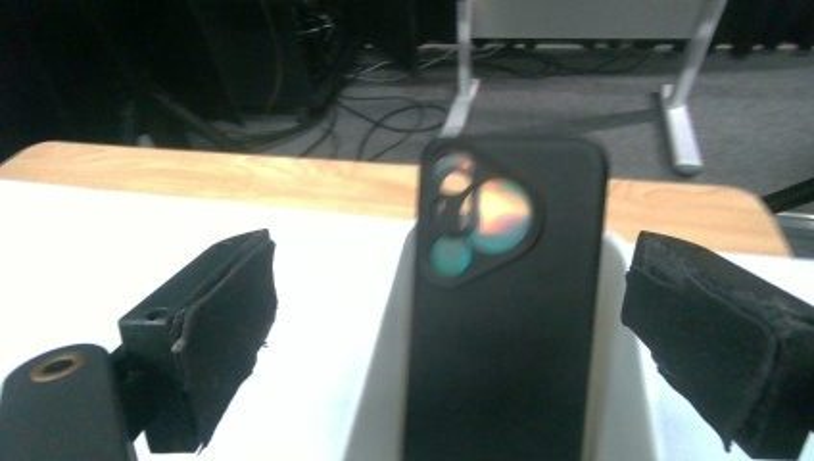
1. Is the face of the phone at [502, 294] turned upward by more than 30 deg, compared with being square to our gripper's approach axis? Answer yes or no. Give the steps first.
Normal (right, down, forward): (-0.23, 0.05, -0.97)
Fingers: (-0.01, -0.31, 0.95)
Result: no
